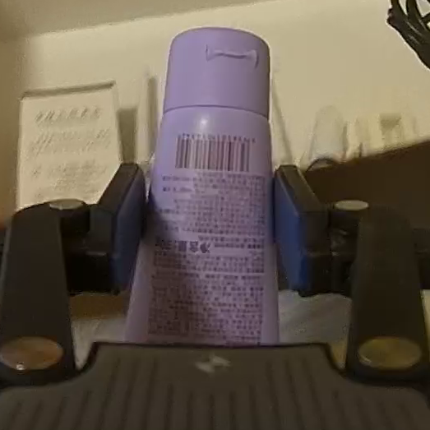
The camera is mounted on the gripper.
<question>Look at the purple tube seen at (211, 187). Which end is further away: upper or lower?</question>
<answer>the upper end</answer>
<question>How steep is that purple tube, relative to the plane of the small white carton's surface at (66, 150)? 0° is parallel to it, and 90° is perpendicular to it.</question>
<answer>19°</answer>
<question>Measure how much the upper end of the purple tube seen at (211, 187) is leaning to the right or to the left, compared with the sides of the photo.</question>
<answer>to the right by 1°</answer>
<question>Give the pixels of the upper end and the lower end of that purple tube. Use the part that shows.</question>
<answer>(213, 27) and (209, 346)</answer>
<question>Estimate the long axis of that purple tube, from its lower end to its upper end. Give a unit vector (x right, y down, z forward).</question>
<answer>(0.01, -0.98, 0.22)</answer>
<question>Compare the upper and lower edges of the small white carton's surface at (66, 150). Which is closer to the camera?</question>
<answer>the lower edge</answer>
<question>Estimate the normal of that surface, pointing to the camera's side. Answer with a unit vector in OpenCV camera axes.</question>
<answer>(0.01, -0.53, -0.85)</answer>
